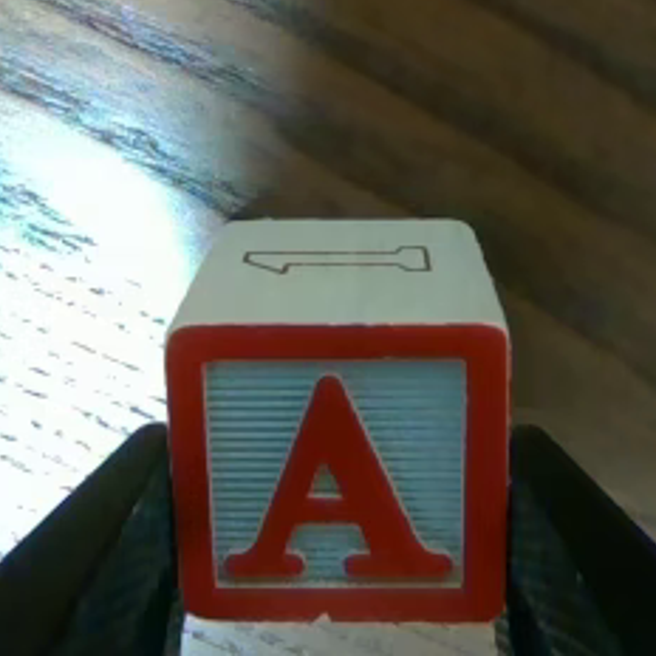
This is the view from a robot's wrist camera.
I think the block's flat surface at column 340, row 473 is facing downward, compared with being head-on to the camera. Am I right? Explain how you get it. Normal (right, down, forward): [-0.03, 0.31, -0.95]
Result: yes
